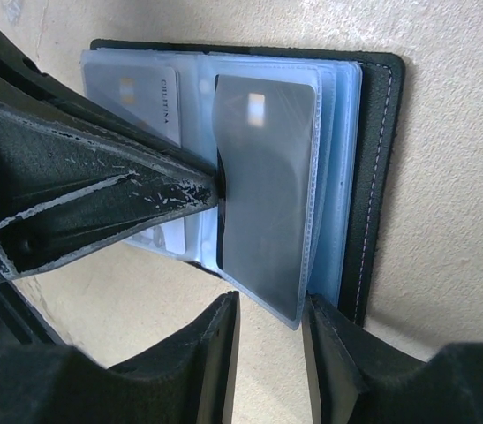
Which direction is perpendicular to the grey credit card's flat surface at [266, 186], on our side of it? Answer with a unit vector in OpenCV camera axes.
(-0.76, 0.24, -0.61)

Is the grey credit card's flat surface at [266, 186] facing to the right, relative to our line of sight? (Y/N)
N

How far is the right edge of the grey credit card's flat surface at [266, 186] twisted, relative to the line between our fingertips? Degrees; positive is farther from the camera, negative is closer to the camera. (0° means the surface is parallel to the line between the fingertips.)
-45

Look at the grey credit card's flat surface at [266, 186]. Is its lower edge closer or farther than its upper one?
farther

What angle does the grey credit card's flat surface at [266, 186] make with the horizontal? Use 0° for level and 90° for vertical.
11°

